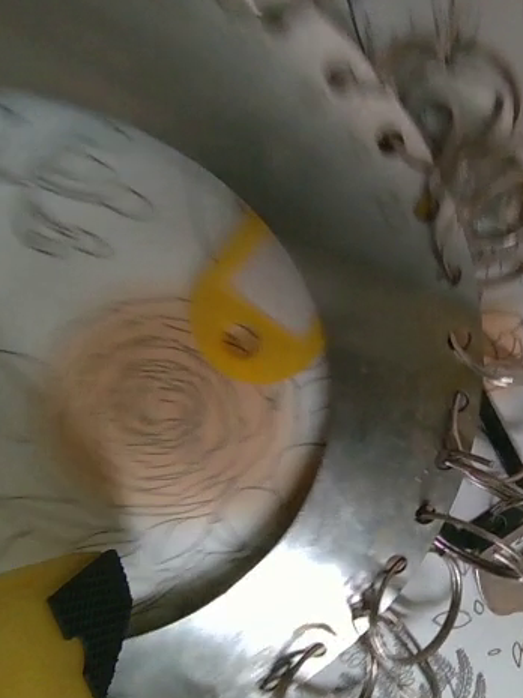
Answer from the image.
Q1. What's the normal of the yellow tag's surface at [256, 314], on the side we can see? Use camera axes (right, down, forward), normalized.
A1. [0.01, 0.22, -0.97]

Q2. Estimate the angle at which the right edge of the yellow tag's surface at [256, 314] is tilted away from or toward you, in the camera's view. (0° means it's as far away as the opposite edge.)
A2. 0°.

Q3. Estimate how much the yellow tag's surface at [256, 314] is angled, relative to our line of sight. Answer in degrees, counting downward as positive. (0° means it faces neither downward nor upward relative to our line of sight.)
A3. 10

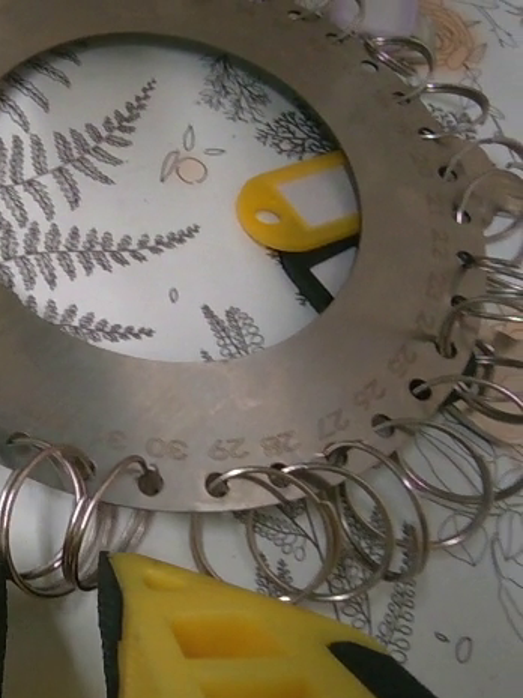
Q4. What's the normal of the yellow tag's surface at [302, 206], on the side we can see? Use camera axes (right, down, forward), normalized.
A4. [0.28, -0.46, -0.84]

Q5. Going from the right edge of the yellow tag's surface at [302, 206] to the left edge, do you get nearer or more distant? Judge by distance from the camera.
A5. Nearer.

